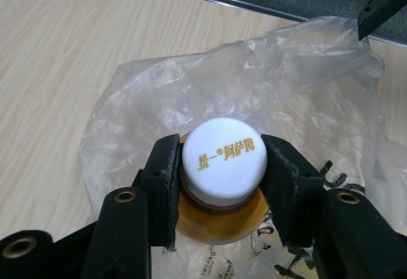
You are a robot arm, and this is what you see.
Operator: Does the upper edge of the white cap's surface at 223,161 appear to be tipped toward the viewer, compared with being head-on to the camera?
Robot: No.
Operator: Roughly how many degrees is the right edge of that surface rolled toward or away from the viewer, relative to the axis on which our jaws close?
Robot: 0 degrees.
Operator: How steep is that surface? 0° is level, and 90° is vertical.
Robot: 0 degrees.
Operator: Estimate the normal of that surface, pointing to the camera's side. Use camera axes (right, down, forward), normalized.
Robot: (0.03, -0.35, -0.94)
